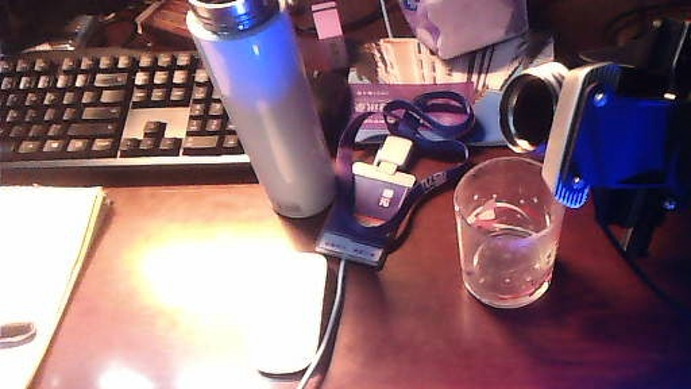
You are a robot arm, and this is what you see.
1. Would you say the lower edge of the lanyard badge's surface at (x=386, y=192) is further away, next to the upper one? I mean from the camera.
no
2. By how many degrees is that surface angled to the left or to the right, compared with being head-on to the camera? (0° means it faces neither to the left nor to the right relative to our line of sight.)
11 degrees left
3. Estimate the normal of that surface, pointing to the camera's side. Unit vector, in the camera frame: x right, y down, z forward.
(-0.20, -0.64, -0.74)
